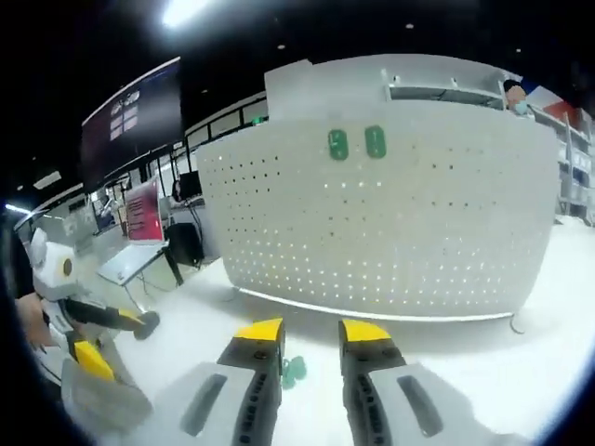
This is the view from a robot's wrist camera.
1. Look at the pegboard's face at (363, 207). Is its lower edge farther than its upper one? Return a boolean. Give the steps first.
Normal (right, down, forward): x=-0.44, y=0.36, z=-0.82
Result: True
